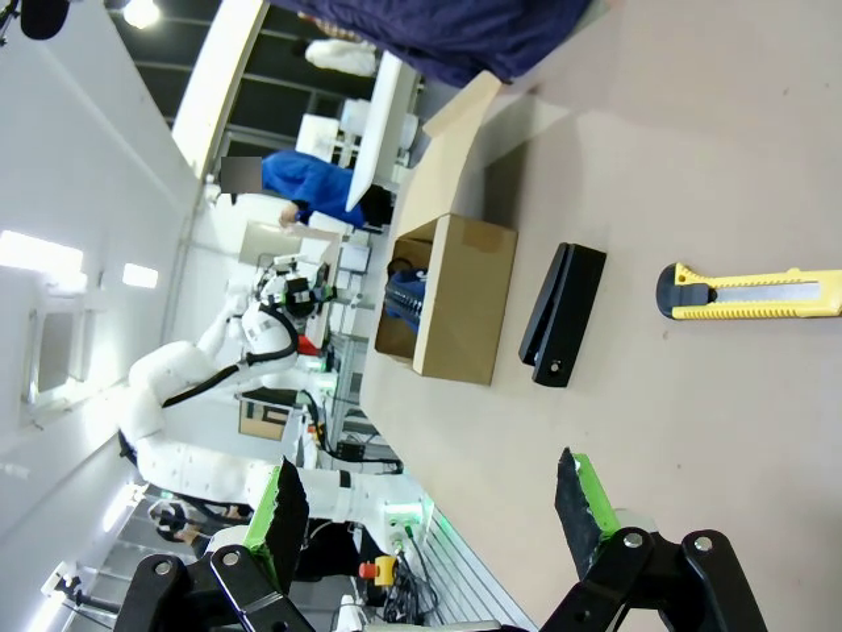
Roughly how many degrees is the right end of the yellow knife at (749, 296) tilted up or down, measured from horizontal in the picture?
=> 0 deg.
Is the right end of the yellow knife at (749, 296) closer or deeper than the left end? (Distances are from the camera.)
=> Closer.
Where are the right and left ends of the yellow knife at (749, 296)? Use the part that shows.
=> (841, 296) and (655, 297)
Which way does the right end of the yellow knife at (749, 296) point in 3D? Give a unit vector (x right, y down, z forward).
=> [0.34, 0.01, -0.94]
